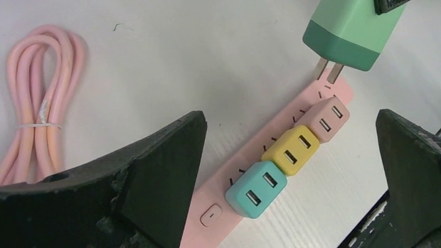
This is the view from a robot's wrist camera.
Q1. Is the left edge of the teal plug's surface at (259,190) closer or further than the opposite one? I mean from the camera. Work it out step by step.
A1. Normal (right, down, forward): [0.16, -0.18, -0.97]
Result: closer

